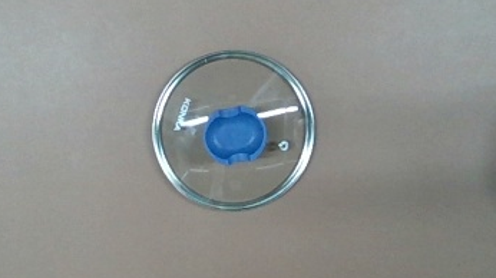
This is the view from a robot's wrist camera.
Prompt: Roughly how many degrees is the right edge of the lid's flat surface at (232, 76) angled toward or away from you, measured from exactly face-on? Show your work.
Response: Normal (right, down, forward): x=0.08, y=0.08, z=-0.99
Result: 3 degrees away from me

